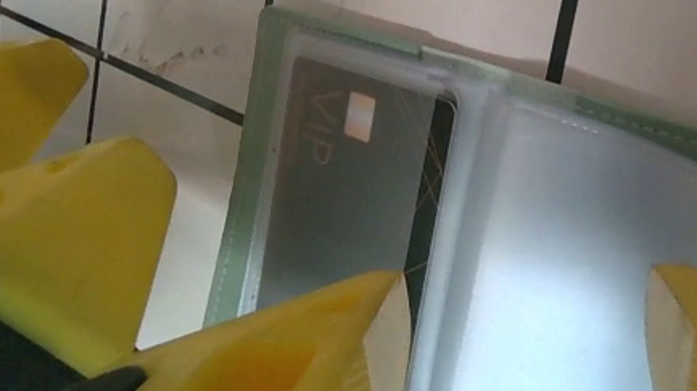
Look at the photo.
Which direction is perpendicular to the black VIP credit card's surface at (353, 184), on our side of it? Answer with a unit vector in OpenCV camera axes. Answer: x=-0.72, y=0.16, z=-0.68
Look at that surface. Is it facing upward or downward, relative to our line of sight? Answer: down
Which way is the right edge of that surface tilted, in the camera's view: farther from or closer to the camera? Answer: closer
